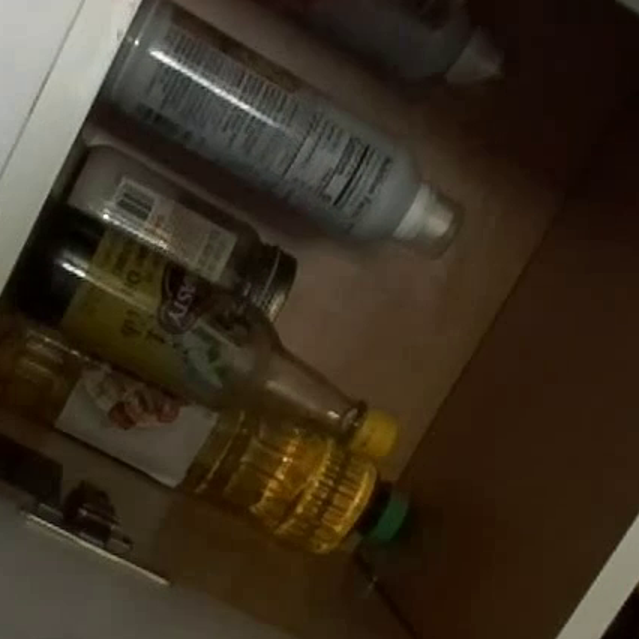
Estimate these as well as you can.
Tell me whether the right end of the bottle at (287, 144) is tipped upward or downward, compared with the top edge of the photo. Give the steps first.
Ends: right (450, 239); left (120, 46)
Result: Downward.
